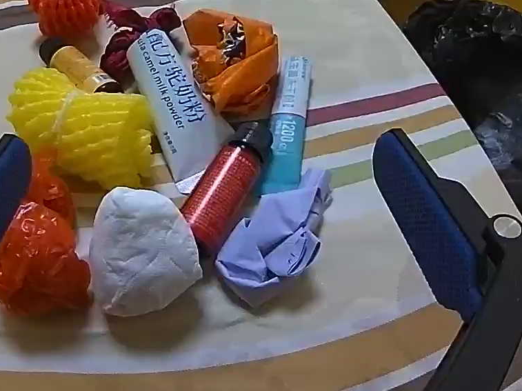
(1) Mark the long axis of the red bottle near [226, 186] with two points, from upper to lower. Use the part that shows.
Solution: [257, 122] and [194, 248]
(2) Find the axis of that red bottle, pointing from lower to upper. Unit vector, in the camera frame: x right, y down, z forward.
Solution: x=0.35, y=-0.83, z=0.44
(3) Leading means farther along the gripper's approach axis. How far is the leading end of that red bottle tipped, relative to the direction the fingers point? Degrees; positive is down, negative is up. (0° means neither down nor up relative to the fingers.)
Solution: -26
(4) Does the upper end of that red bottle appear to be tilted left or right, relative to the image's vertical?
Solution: Right
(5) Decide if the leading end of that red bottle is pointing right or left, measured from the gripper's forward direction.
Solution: Right
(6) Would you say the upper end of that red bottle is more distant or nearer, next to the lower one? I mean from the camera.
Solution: More distant
